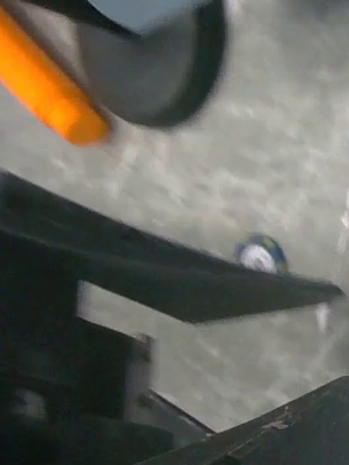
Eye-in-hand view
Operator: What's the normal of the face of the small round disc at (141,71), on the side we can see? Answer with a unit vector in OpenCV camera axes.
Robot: (-0.80, 0.08, -0.60)
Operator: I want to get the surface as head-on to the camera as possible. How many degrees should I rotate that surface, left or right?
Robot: turn it 55 degrees right
